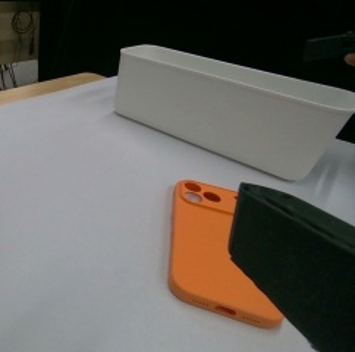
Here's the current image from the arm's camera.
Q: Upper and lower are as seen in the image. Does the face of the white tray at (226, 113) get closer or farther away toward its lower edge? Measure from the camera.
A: farther away
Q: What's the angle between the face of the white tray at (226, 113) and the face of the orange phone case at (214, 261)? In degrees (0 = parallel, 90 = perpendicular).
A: 87°
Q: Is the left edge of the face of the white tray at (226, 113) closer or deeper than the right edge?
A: deeper
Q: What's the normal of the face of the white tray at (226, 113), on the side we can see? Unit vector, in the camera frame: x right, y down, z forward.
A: [-0.41, 0.41, -0.81]
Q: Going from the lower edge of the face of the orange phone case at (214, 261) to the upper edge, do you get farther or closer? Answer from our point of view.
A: farther
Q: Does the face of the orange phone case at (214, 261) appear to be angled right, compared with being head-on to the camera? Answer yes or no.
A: yes
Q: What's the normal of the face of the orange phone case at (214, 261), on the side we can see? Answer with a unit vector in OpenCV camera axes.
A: [0.28, -0.82, -0.49]
